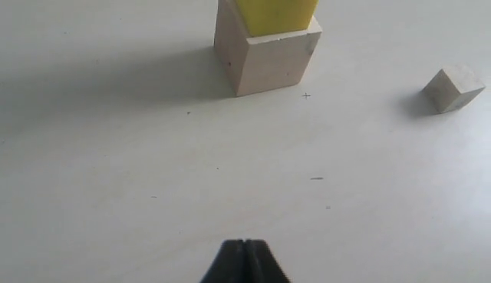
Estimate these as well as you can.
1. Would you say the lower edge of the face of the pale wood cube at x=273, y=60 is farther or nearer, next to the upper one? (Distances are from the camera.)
Farther
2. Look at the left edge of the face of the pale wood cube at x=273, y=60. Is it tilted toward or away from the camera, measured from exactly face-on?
Toward the camera
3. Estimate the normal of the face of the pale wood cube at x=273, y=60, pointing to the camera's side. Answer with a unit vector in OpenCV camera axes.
(0.35, 0.82, -0.45)
